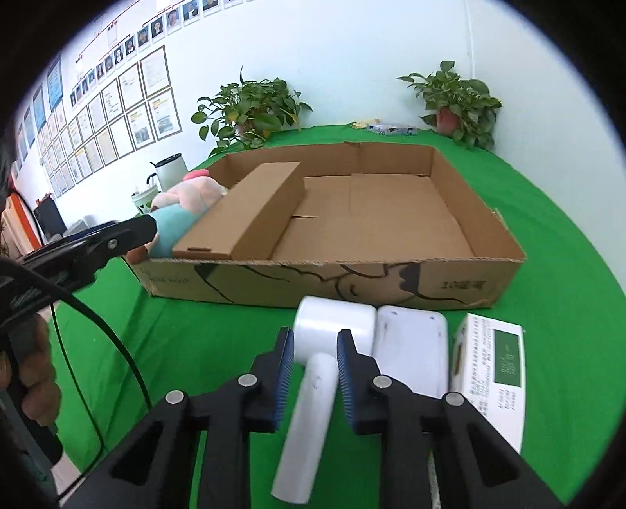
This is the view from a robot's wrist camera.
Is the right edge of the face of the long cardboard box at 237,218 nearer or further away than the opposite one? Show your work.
Normal (right, down, forward): x=-0.07, y=-0.77, z=-0.63
Result: nearer

